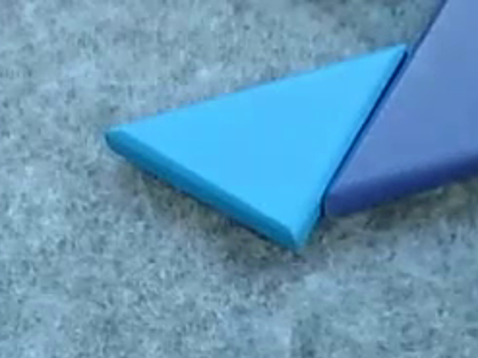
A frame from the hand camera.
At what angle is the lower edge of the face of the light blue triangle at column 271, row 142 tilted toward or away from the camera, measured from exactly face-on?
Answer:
26° toward.
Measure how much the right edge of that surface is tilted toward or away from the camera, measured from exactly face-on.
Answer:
5° toward.
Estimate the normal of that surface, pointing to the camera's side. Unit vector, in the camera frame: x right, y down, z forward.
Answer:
x=-0.11, y=-0.40, z=-0.91
